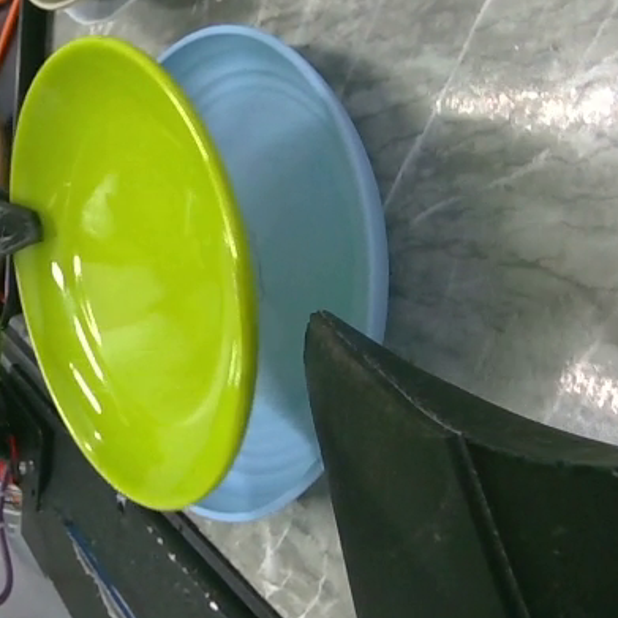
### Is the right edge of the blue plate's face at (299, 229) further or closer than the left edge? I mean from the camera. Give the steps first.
Normal (right, down, forward): x=-0.67, y=0.09, z=-0.74
Result: Closer

